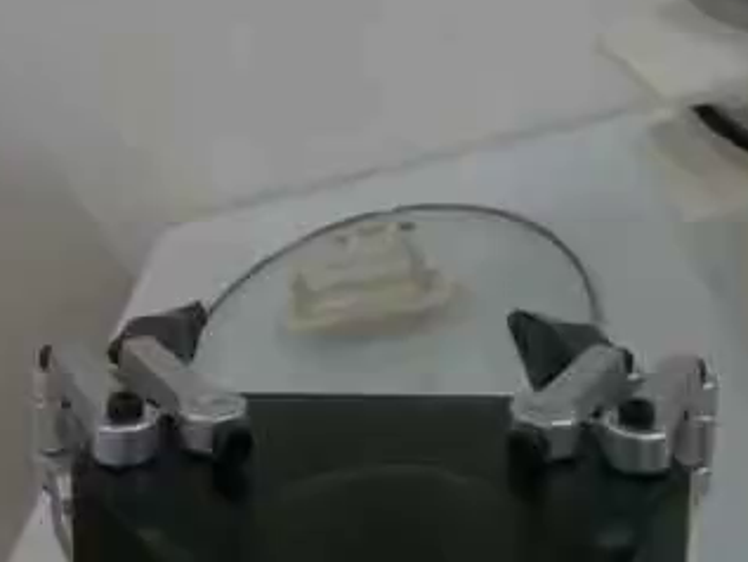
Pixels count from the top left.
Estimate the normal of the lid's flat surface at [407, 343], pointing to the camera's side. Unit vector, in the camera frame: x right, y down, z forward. (-0.26, -0.77, -0.59)
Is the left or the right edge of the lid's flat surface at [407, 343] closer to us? The right edge
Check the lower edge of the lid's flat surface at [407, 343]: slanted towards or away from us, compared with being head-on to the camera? Towards us
